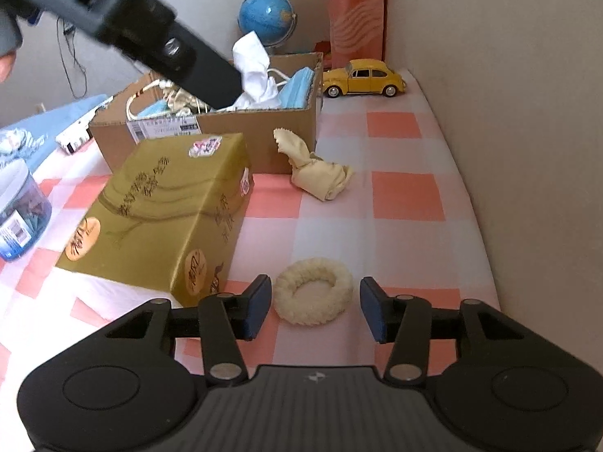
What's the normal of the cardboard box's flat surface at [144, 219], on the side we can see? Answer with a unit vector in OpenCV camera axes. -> [-0.06, -0.65, -0.76]
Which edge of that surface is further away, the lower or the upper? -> Upper
